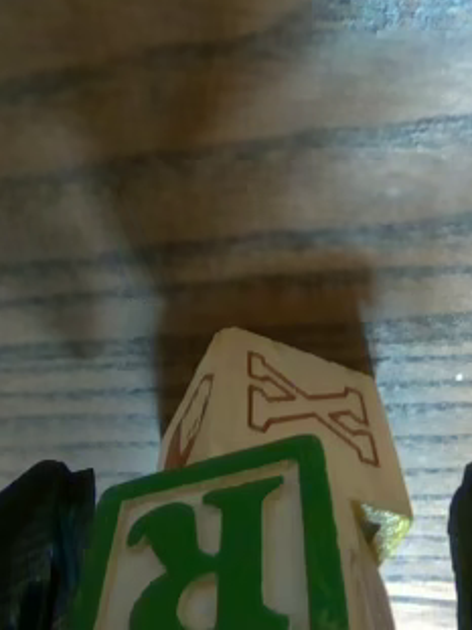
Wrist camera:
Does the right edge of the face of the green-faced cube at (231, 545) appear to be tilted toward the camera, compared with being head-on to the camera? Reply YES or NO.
YES
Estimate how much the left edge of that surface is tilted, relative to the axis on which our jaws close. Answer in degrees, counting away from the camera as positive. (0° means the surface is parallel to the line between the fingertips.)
19
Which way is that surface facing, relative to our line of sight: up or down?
Up.
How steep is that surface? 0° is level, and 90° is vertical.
89 degrees.
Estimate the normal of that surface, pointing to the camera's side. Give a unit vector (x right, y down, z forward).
(-0.33, -0.79, -0.52)
